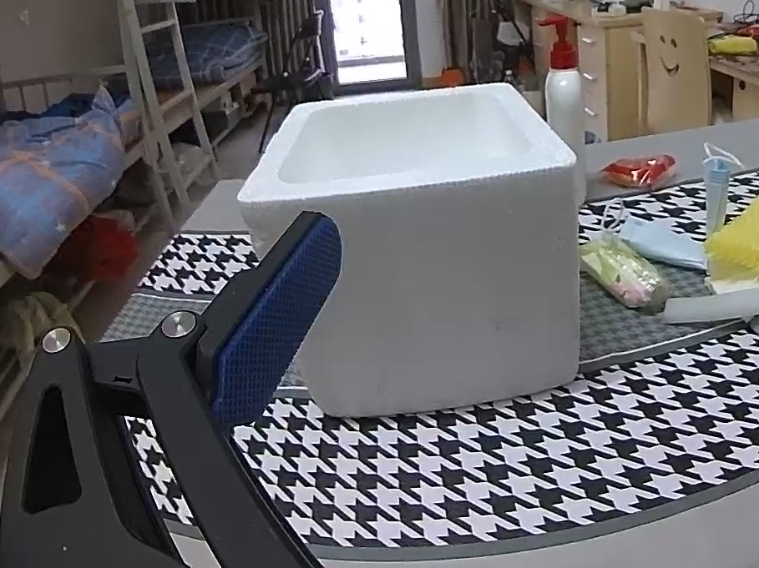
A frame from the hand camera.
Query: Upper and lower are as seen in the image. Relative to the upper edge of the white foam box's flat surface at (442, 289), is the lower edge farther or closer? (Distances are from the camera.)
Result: Farther.
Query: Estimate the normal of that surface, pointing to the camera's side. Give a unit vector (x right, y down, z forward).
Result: [-0.02, 0.58, -0.81]
